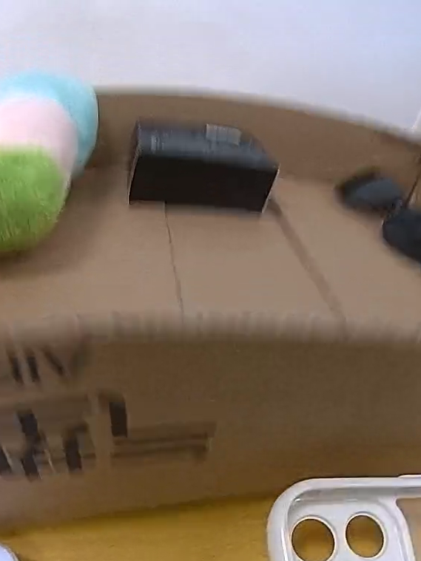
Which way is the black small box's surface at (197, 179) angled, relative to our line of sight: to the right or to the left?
Right.
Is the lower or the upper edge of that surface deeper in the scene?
Lower.
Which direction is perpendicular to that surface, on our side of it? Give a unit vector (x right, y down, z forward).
[0.20, 0.51, -0.84]
